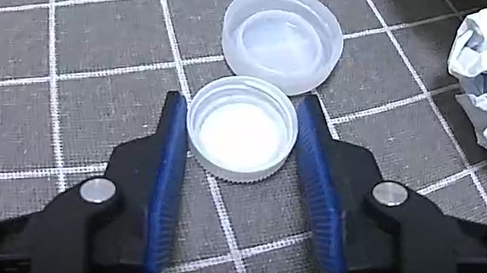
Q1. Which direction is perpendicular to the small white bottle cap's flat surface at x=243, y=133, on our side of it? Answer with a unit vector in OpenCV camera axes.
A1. (0.04, -0.30, -0.95)

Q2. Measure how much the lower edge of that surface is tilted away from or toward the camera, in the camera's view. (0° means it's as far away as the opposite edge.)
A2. 18° toward

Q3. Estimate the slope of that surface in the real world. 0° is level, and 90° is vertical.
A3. 12°

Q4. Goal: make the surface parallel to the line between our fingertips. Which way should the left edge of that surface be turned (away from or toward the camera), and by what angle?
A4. turn it 1° away from the camera

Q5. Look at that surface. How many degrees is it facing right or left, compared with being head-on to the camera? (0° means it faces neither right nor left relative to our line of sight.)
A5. 3° right

